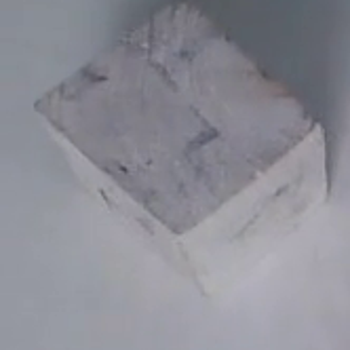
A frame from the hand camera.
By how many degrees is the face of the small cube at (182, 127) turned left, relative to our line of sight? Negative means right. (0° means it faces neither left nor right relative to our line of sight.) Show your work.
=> Normal (right, down, forward): (-0.14, -0.41, -0.90)
Result: 8
